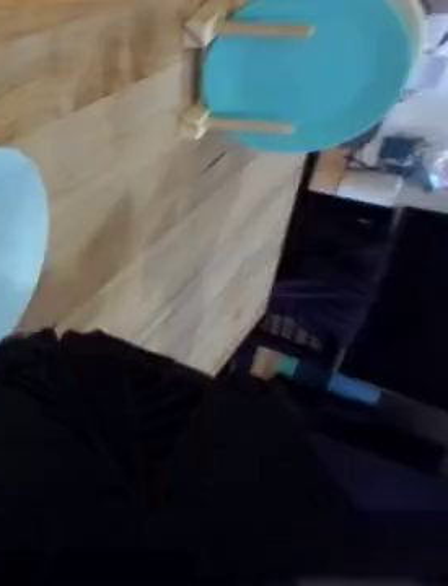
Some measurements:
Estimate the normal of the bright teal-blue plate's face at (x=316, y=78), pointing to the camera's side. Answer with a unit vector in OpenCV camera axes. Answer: x=-0.21, y=0.67, z=-0.71
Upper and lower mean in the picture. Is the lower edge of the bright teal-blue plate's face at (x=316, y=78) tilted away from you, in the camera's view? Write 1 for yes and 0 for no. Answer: 1
